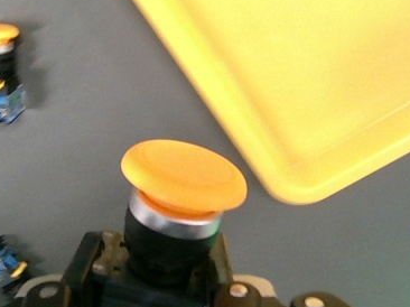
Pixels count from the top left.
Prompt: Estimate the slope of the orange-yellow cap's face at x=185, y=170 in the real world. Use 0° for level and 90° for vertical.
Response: 89°

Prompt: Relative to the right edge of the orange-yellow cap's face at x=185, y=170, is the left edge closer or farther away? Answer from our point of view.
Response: closer

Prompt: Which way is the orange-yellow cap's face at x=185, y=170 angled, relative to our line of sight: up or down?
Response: up

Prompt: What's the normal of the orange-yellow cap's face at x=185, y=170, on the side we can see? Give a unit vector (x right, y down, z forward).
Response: [0.25, -0.87, -0.43]

